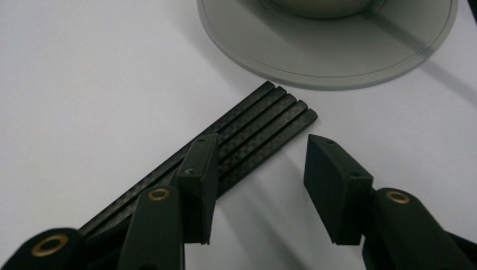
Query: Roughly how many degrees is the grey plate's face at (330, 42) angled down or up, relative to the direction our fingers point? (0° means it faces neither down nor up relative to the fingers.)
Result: up by 39°
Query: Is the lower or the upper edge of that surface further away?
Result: upper
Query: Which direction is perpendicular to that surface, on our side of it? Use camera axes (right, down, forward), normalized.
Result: [-0.07, -0.37, -0.93]
